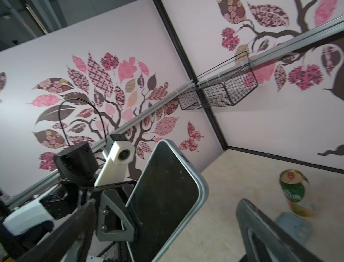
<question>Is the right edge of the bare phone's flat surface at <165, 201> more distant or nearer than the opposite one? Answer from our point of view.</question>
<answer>Nearer</answer>
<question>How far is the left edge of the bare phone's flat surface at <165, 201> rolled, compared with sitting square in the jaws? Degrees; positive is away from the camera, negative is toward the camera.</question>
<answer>48</answer>
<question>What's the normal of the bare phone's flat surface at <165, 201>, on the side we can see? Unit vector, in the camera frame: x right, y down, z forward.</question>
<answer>[-0.71, -0.05, -0.70]</answer>
